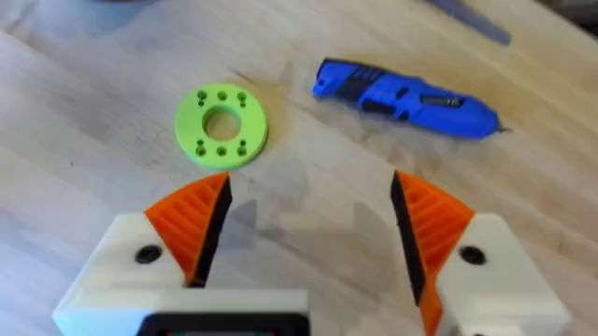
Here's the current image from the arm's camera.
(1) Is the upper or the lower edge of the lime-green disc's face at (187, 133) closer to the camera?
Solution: The lower edge
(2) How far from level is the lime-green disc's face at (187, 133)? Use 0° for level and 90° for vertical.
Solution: 0°
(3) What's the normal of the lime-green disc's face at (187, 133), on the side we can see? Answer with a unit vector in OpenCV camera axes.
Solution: x=0.16, y=-0.20, z=-0.97
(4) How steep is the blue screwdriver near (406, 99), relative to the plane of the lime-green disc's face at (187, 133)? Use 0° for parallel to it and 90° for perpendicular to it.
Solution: 4°
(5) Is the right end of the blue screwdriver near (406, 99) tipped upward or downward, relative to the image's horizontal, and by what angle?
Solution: Downward by 17°
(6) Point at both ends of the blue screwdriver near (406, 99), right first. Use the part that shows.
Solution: (506, 129) and (317, 72)
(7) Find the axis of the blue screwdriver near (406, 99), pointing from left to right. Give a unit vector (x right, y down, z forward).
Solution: x=0.96, y=0.28, z=0.03
